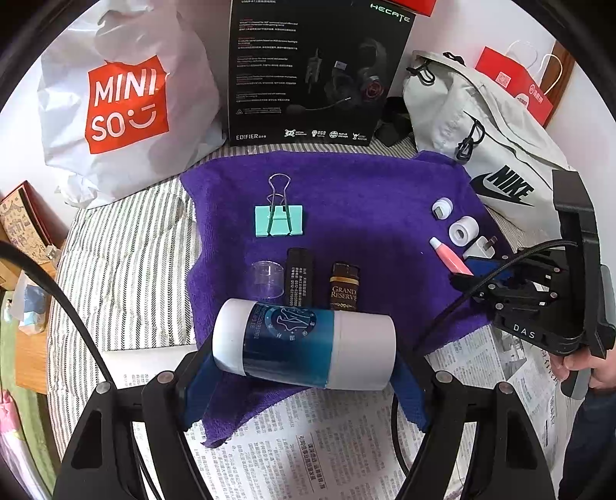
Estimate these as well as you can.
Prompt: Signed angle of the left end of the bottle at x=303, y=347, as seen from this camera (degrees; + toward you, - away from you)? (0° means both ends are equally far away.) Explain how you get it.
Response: Ends: left x=213, y=329; right x=395, y=357
Axis, right to left (right, down, forward): x=-0.99, y=-0.14, z=0.05
Result: 0

